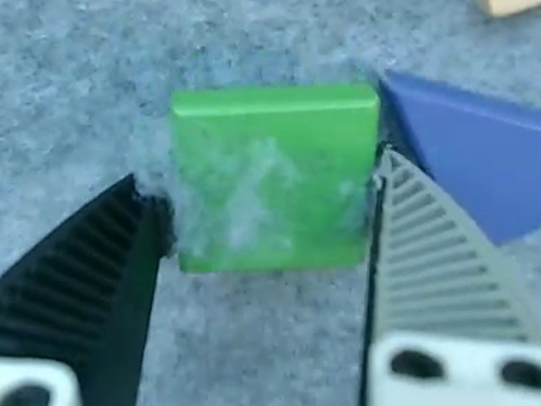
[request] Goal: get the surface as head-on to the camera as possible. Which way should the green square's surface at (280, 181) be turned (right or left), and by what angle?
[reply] turn it 7 deg left
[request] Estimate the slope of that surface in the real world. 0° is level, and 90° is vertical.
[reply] 6 deg
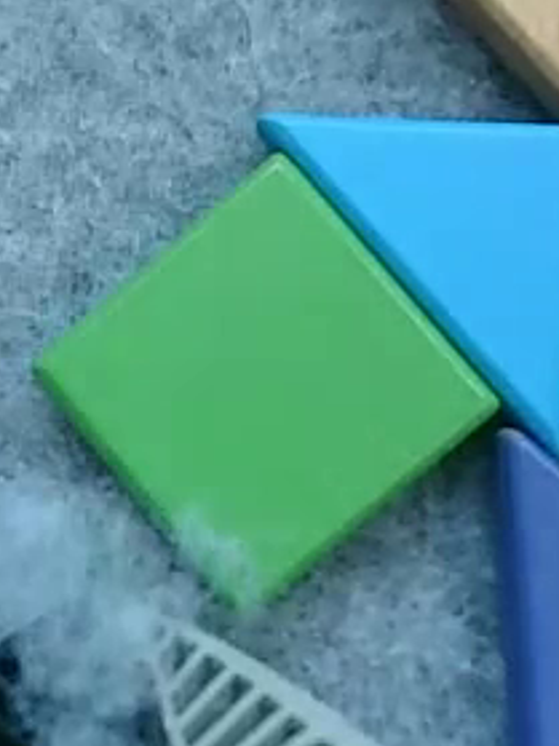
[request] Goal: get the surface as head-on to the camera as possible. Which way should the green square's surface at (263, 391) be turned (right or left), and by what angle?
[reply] 0 deg
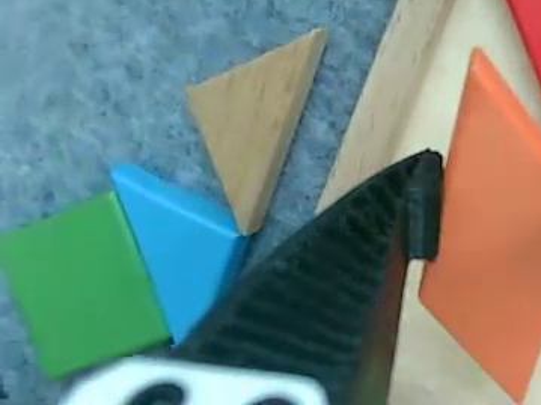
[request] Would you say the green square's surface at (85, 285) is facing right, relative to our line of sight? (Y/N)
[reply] N
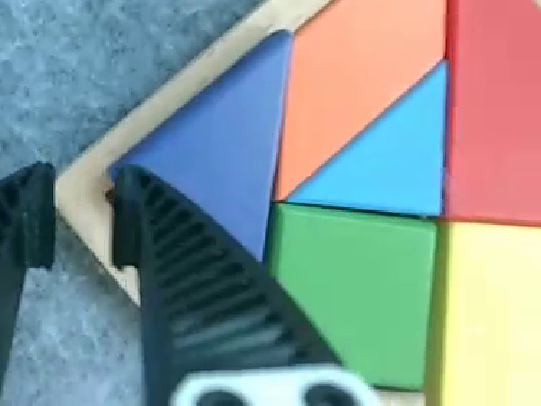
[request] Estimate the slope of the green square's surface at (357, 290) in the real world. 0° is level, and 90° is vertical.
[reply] 2 deg
